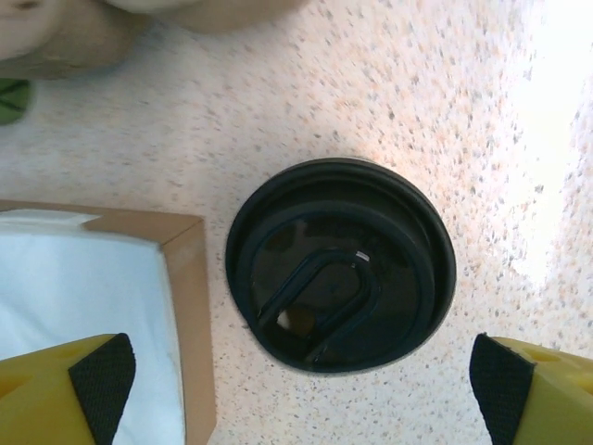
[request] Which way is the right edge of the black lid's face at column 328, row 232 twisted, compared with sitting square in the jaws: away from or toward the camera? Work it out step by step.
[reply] Normal (right, down, forward): x=-0.19, y=0.35, z=-0.92
Line between the fingertips: x=1.00, y=0.00, z=-0.02
Result: toward
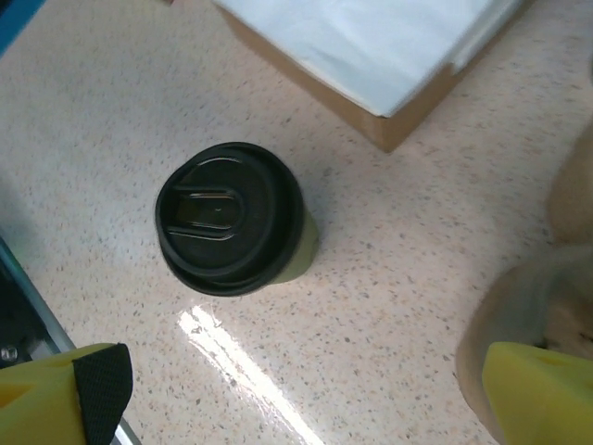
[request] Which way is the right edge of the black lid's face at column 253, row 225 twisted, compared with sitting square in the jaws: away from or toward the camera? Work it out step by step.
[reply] Normal (right, down, forward): x=-0.31, y=-0.24, z=-0.92
Line between the fingertips: x=1.00, y=-0.01, z=-0.01
Result: toward
